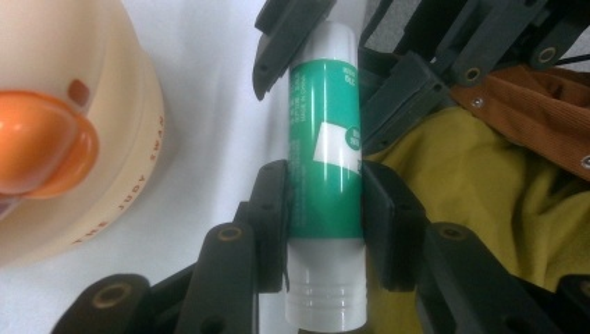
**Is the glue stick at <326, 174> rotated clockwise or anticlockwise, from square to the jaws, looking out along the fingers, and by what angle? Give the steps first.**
Ends: upper <323, 21>; lower <329, 332>
Axis, lower to upper (right, down, forward): [0.00, -0.99, 0.16]
Fingers: [0.00, -0.30, 0.95]
Result: 0 degrees

